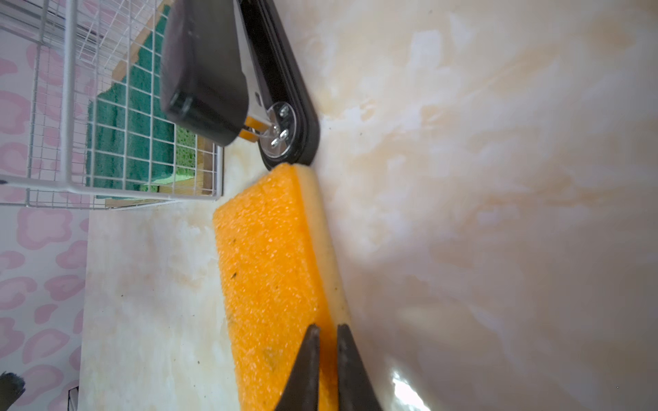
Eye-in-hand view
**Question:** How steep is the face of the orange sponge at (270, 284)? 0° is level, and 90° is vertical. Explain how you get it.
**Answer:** Normal (right, down, forward): (-0.58, -0.06, -0.81)
Up: (-0.58, -0.04, -0.81)
Result: 1°

